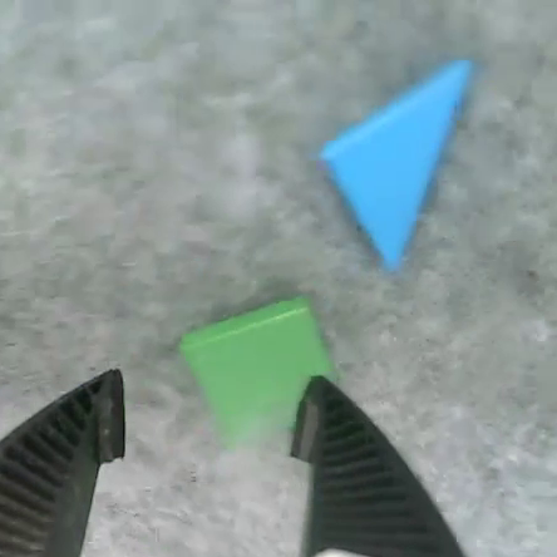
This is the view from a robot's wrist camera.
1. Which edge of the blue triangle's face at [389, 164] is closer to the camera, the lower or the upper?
upper
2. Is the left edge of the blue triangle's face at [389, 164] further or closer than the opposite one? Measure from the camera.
closer
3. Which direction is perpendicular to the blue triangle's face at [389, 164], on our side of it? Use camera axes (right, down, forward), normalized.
[0.18, 0.41, -0.89]
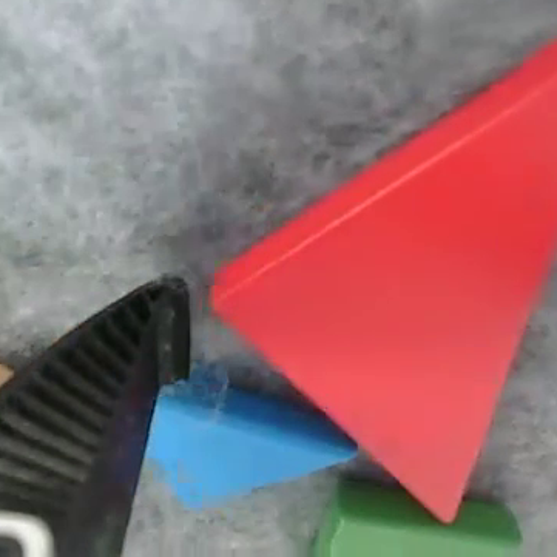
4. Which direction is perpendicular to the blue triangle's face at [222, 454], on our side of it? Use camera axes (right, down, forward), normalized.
[-0.03, 0.63, -0.78]
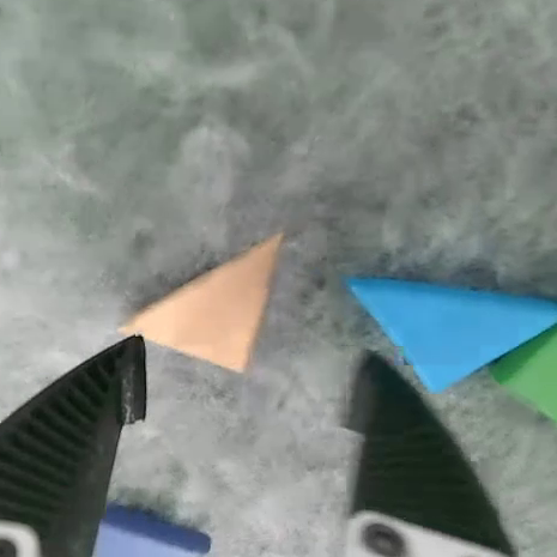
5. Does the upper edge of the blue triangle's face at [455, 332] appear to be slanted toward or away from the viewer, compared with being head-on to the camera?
toward
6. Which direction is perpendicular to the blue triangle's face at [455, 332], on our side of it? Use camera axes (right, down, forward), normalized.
[-0.02, 0.34, -0.94]
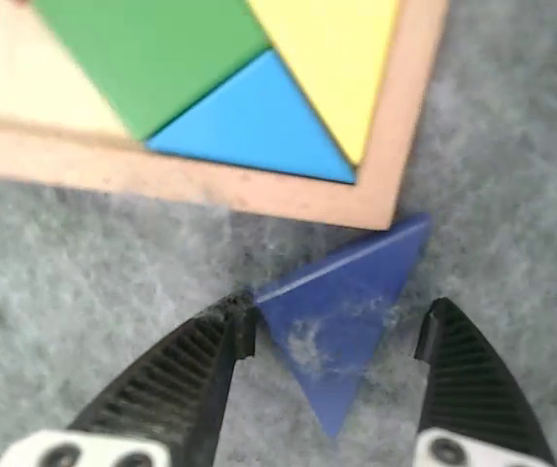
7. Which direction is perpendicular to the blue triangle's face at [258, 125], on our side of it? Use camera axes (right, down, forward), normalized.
[0.02, 0.31, -0.95]
